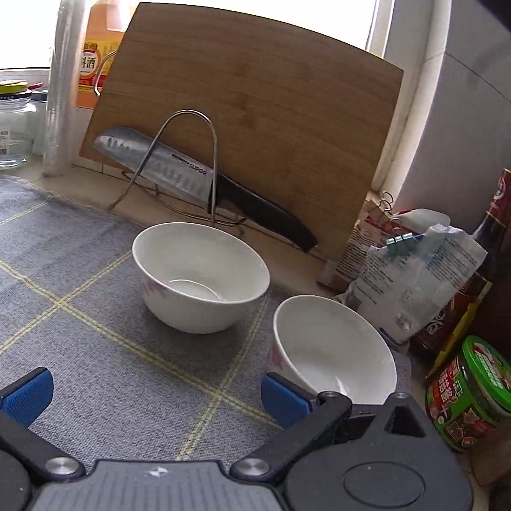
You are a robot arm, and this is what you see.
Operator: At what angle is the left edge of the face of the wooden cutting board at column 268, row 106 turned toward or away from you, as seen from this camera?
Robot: 5° away
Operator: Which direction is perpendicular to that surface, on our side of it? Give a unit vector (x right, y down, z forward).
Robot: [-0.12, 0.12, -0.99]
